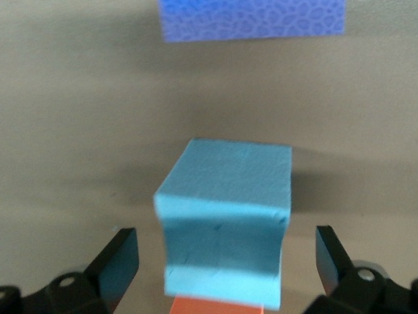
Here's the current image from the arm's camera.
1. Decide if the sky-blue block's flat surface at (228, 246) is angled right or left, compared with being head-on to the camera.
left
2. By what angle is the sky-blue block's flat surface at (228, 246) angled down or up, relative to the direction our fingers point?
down by 13 degrees
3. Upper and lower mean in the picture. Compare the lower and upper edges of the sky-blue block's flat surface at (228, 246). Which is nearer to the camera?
upper
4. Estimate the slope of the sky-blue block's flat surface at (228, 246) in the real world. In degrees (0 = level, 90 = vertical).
4 degrees
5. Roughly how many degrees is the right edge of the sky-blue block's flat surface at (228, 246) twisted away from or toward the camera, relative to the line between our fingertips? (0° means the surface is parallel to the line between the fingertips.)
toward by 9 degrees
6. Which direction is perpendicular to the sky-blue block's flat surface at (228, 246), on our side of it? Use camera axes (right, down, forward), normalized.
[-0.25, 0.42, -0.87]
